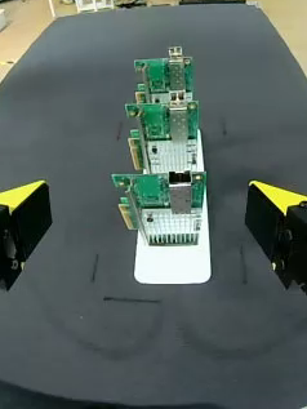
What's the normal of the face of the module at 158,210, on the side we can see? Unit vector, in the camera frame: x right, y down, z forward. [-0.02, 0.85, -0.52]
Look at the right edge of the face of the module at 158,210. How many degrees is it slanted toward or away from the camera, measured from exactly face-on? toward the camera by 1°
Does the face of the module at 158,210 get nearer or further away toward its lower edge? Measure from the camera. further away
